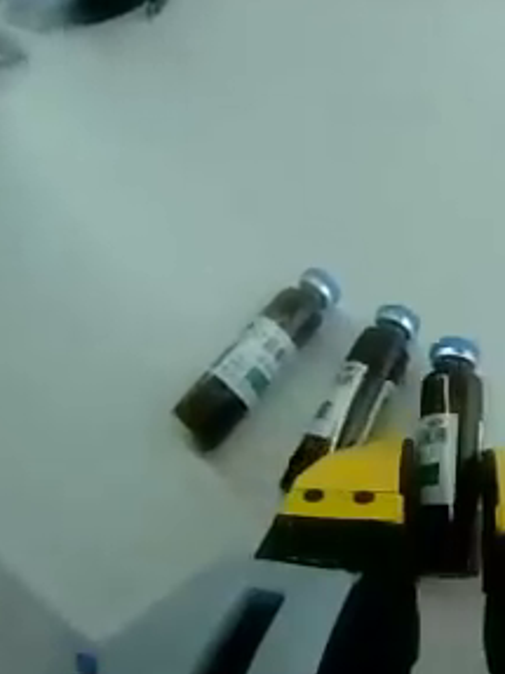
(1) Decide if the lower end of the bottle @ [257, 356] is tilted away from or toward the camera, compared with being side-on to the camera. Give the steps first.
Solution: Ends: lower [187, 436]; upper [330, 276]
Axis, upper to lower (right, down, forward): (-0.66, 0.71, -0.24)
Result: Toward
